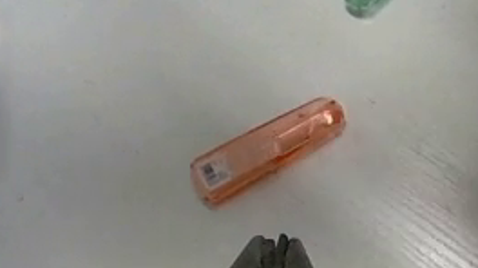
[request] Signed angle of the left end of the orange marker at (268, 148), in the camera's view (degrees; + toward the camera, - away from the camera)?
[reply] 1
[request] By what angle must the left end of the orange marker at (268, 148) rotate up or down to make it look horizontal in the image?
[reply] Turn it 29 deg up.
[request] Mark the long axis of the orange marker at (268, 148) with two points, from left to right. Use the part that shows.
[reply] (194, 189) and (342, 108)
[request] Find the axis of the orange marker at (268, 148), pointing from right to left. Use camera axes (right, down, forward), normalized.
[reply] x=-0.87, y=0.48, z=0.01
